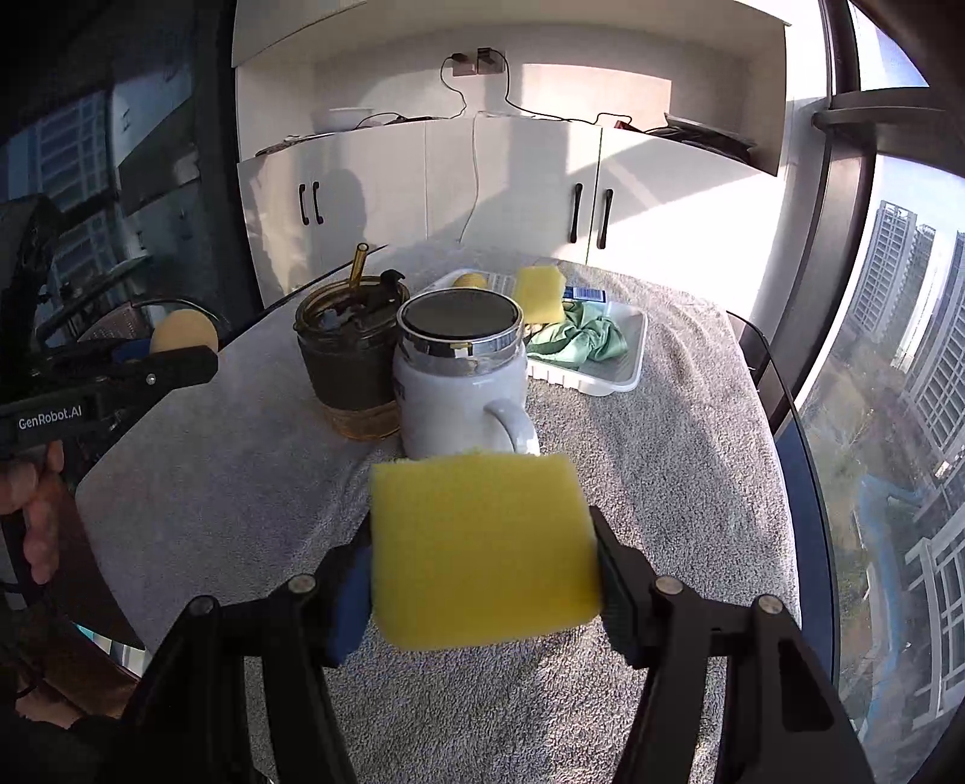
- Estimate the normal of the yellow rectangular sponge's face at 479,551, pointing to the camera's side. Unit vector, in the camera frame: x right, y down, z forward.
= (0.04, -0.69, -0.72)
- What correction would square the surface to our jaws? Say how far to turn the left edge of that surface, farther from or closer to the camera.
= Turn it farther from the camera by 2°
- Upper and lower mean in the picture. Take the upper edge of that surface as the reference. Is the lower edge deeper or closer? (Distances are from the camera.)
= Closer
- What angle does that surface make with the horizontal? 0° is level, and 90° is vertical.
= 8°
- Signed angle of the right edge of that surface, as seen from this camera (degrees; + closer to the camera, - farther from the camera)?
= -2
